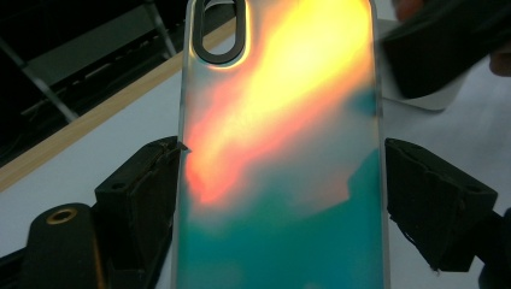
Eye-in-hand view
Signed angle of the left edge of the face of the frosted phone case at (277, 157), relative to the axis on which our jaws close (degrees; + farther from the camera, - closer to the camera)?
-2

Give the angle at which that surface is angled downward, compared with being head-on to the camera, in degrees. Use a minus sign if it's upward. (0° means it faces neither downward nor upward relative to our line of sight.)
-6

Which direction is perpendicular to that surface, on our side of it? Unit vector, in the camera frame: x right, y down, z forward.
x=0.04, y=-0.14, z=-0.99

